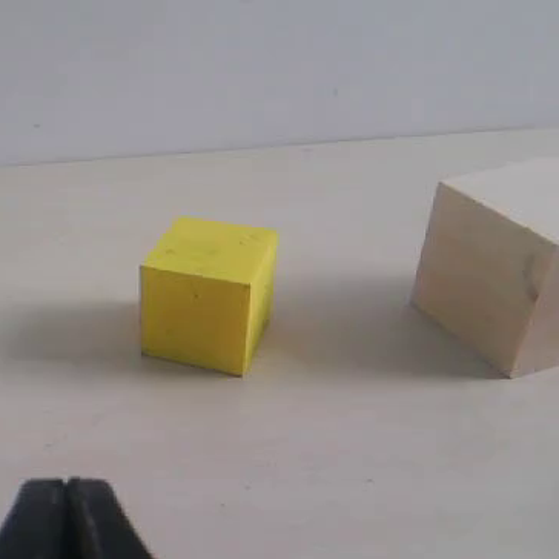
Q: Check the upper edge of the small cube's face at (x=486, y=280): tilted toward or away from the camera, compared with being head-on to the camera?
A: toward
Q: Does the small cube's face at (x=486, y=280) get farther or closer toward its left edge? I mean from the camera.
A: farther
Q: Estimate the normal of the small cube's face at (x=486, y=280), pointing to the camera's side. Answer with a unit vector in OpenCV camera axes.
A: [-0.86, 0.20, -0.47]
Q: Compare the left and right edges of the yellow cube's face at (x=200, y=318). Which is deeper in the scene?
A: left
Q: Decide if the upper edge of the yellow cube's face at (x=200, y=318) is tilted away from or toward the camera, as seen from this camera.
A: toward
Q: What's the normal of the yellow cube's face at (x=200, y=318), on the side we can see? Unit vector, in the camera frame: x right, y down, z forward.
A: [-0.20, 0.50, -0.84]
